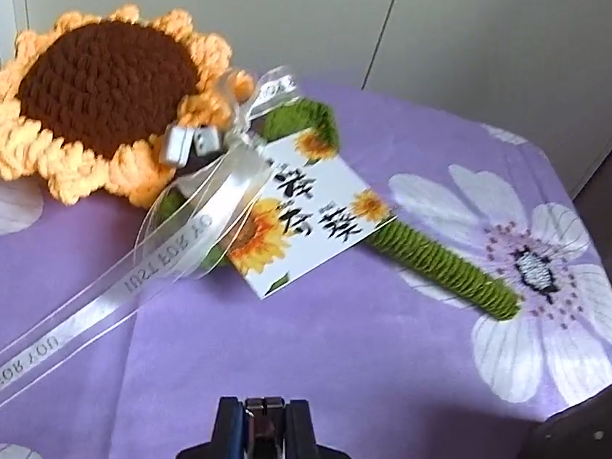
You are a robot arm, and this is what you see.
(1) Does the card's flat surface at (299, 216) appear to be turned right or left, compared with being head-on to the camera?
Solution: right
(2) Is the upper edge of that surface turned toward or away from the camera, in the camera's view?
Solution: away
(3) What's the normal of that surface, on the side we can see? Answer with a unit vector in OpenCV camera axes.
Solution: [0.27, -0.55, -0.79]
